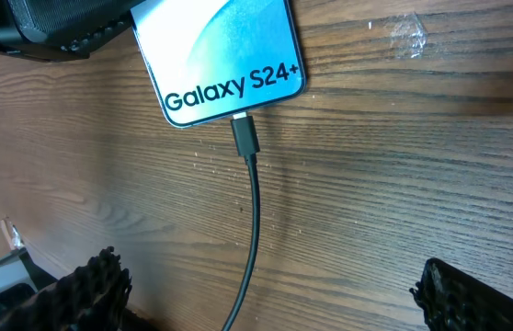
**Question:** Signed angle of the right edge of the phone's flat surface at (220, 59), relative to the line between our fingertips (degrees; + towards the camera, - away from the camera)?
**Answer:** -2

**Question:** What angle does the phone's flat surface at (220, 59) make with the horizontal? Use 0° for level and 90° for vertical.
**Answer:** 35 degrees

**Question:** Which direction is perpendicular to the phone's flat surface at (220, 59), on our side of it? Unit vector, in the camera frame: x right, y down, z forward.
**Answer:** (-0.04, 0.31, -0.95)

